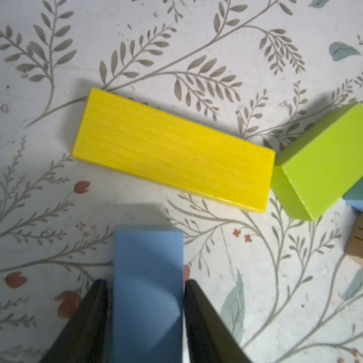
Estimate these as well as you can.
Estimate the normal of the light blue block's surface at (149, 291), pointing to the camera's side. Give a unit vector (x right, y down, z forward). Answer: [0.28, -0.04, -0.96]
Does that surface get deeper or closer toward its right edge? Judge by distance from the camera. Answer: Deeper
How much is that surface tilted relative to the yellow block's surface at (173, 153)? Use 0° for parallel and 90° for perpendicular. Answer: 4°
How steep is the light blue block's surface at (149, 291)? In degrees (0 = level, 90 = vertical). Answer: 4°
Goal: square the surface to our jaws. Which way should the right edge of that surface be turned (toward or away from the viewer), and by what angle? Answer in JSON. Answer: {"turn": "toward", "degrees": 7}
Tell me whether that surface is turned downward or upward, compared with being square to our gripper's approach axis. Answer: Up
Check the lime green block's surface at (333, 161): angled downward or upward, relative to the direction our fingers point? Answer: Up
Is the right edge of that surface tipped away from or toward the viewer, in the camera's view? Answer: Away
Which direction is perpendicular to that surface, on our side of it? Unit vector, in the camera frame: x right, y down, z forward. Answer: [0.35, -0.03, -0.94]
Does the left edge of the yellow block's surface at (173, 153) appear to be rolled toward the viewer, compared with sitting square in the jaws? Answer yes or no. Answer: Yes
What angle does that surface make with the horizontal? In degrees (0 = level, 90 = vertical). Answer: 1°
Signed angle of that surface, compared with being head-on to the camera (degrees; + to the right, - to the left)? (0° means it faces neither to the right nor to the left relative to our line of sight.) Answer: 18
